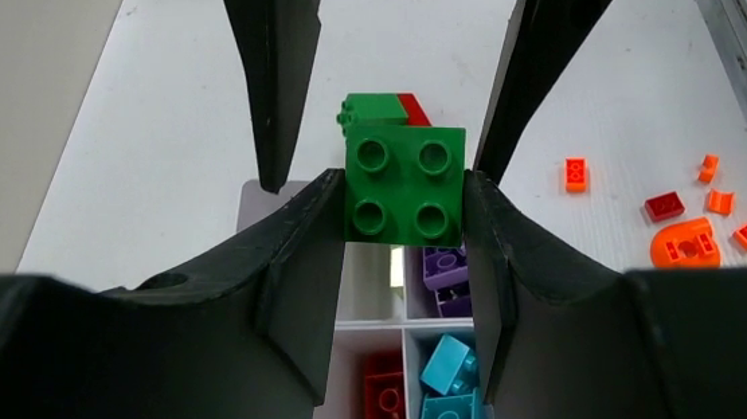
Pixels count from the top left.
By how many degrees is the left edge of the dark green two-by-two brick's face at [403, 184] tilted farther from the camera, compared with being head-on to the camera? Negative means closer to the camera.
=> 6
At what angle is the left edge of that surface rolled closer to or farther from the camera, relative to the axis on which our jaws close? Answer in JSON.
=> {"direction": "farther", "degrees": 4}
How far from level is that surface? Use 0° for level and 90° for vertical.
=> 29°
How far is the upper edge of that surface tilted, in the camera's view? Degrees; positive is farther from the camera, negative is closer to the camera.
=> -2
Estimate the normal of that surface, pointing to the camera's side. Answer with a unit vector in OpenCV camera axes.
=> (-0.16, 0.08, -0.98)
